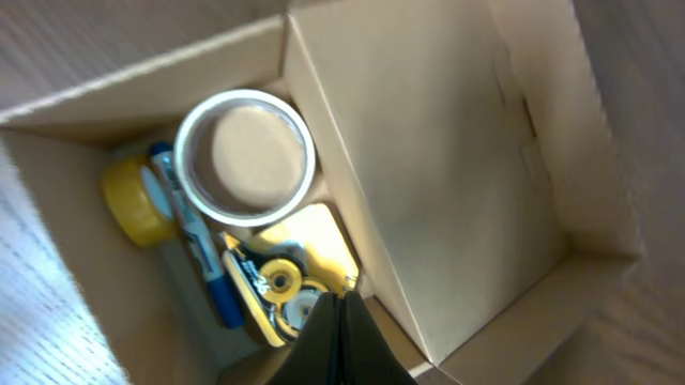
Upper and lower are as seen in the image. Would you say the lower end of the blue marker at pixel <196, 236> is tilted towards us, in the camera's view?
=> No
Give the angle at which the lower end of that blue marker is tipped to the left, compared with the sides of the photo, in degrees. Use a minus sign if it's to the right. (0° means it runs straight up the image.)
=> -25
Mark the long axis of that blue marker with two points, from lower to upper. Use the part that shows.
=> <238, 327> and <154, 143>
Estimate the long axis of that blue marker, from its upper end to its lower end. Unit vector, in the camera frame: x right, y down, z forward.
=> [0.33, 0.92, 0.20]
